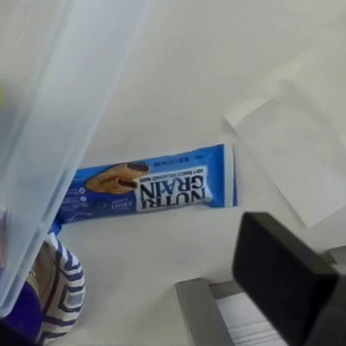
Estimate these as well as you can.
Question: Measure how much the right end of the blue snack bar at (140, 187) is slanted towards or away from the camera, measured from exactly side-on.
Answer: 5° away from the camera

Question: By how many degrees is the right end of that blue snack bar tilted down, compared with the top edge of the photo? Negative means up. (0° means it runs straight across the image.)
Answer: -9

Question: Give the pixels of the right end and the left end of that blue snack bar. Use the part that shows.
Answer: (236, 172) and (53, 202)

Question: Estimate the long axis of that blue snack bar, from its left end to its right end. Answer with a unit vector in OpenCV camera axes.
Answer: (0.98, -0.17, 0.14)

